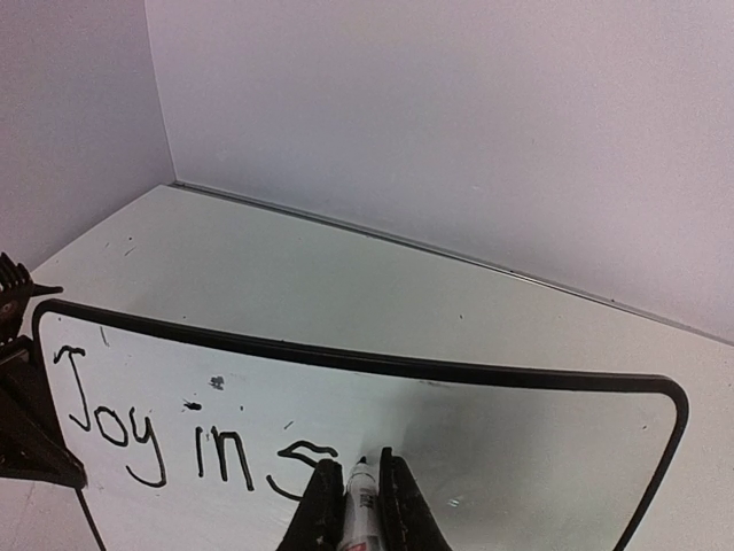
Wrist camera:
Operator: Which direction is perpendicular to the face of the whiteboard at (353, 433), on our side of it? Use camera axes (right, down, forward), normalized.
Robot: (-0.14, 0.18, -0.97)
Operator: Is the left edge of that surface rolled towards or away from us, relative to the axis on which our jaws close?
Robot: Away.
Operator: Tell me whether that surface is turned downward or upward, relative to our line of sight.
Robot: Down.
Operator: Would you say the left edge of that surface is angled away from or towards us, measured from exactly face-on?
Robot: Away.
